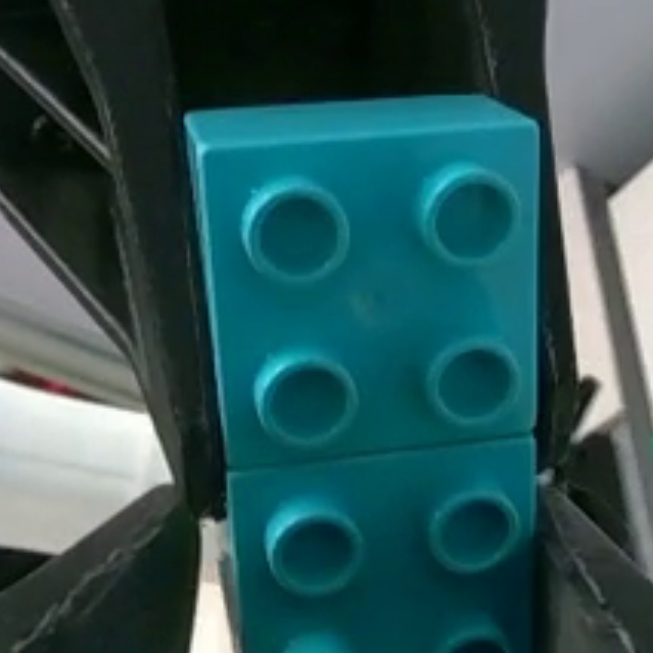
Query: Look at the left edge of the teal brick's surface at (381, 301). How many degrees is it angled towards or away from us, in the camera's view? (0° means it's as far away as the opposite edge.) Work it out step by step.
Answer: Normal (right, down, forward): [0.09, 0.28, -0.96]
Result: Towards us by 8 degrees.
